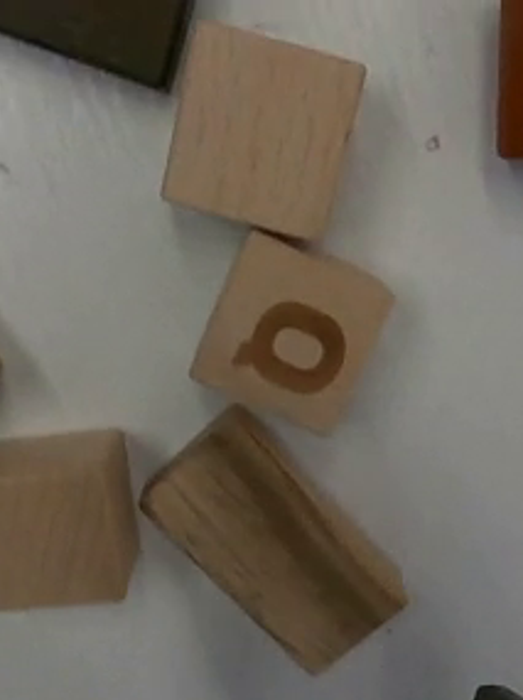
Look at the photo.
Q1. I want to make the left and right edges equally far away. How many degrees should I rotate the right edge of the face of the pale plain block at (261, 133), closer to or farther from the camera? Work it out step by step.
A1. Normal (right, down, forward): x=0.01, y=0.20, z=-0.98
Result: 0°

